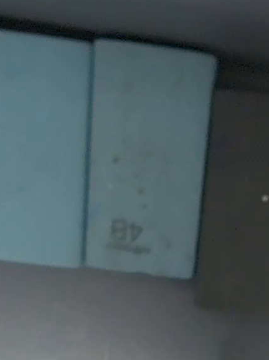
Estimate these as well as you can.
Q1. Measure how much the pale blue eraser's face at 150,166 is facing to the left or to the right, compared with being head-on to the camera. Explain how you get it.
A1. Normal (right, down, forward): [-0.24, 0.10, -0.97]
Result: 12 deg to the left

